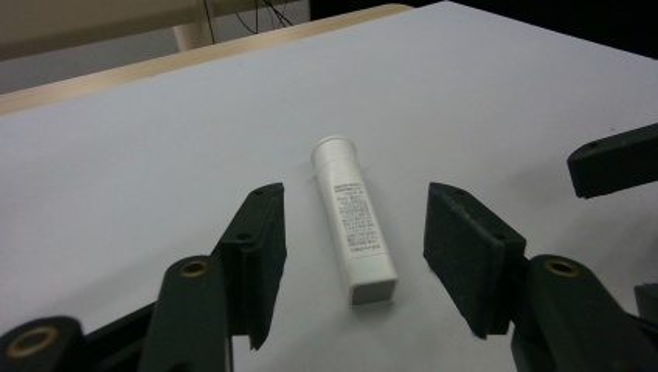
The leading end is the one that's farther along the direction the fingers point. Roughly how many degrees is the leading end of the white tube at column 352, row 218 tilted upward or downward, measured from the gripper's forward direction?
28 degrees up
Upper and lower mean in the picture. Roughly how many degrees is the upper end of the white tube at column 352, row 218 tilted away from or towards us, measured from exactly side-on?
40 degrees away
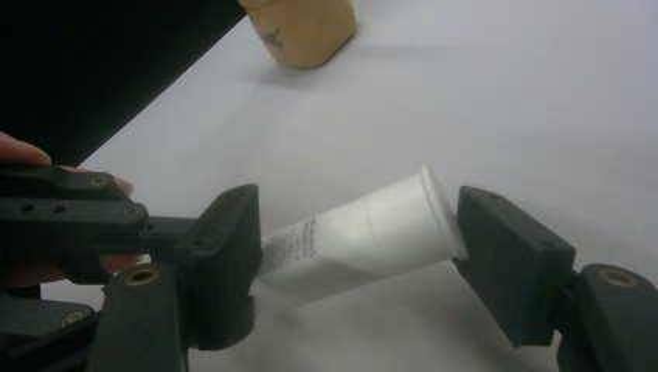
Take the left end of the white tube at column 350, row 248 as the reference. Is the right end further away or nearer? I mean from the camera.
nearer
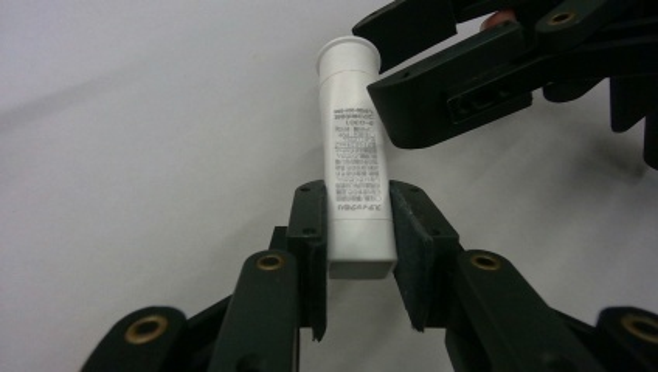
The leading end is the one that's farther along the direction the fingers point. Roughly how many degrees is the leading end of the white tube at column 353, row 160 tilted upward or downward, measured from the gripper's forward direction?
42 degrees up
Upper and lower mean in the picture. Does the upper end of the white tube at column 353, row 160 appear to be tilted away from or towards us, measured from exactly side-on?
away
